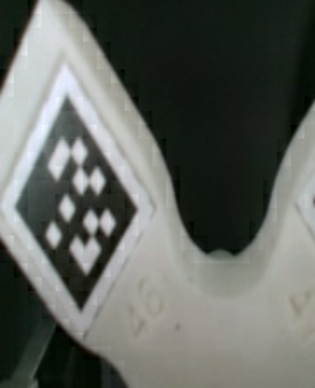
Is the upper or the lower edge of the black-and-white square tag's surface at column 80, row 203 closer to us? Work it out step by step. Normal (right, down, forward): x=-0.16, y=0.27, z=-0.95
Result: The upper edge
